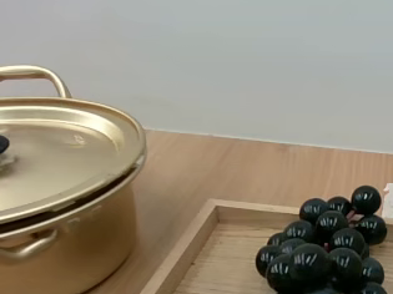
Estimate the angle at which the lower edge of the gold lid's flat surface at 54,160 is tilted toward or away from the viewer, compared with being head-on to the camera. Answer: toward by 66°
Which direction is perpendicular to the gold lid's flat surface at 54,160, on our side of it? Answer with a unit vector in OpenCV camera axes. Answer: x=-0.06, y=-0.91, z=-0.40
